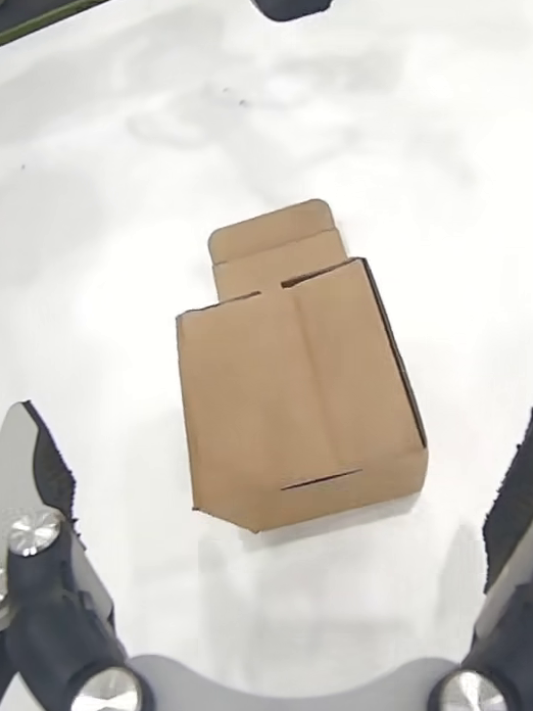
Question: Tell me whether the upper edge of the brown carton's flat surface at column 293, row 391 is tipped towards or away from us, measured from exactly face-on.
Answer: away

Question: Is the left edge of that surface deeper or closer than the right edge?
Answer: deeper

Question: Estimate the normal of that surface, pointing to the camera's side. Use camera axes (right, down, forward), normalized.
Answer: (-0.28, -0.39, -0.88)

